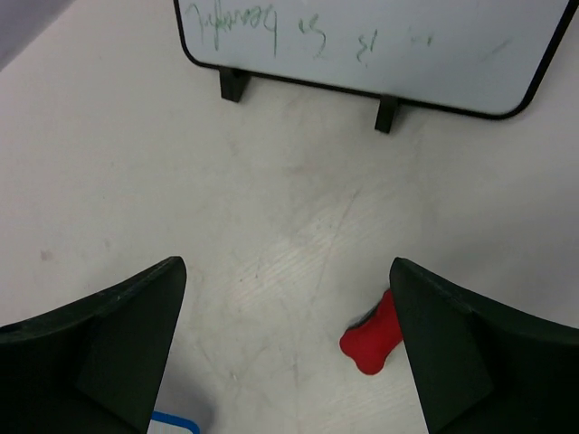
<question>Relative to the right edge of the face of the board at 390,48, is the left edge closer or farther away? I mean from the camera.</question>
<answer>Farther away.</answer>
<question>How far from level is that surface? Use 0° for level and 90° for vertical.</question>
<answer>44°.</answer>
